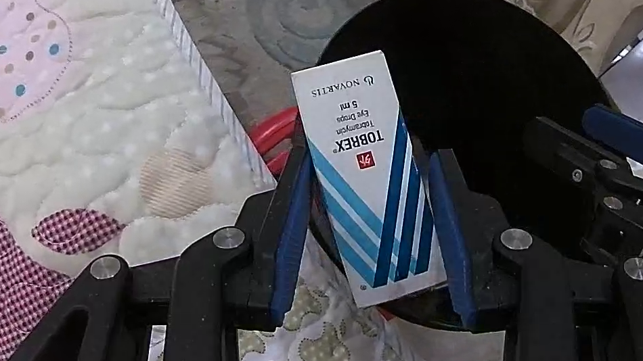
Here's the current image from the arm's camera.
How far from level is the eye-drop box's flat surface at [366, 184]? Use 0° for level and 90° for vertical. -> 18°
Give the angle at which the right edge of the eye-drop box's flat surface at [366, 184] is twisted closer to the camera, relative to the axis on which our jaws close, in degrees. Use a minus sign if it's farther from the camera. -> -3
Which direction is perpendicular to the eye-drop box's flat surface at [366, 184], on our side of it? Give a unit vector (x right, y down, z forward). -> x=-0.04, y=-0.01, z=-1.00
